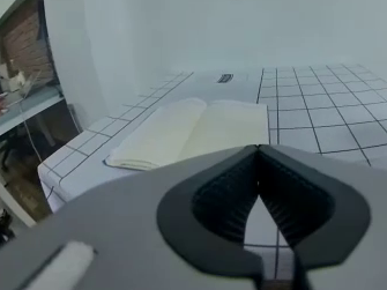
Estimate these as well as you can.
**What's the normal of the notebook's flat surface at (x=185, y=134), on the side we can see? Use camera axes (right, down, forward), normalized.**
[-0.29, -0.71, -0.64]

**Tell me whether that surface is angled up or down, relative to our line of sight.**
up

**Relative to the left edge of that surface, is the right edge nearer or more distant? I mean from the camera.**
nearer

